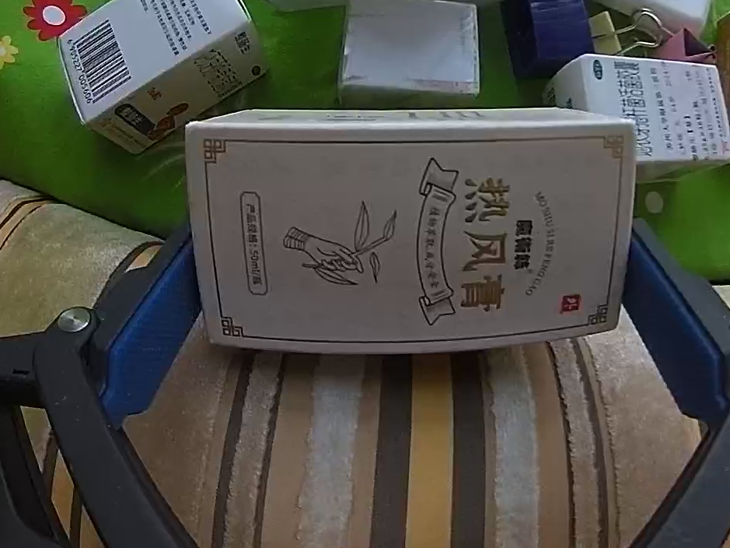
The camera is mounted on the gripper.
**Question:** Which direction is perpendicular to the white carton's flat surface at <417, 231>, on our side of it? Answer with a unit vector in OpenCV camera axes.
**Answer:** (-0.04, 0.36, -0.93)

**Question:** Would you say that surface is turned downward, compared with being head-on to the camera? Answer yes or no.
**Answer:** Yes.

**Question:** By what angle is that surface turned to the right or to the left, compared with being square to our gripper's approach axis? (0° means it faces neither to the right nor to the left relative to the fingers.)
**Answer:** To the right by 3°.

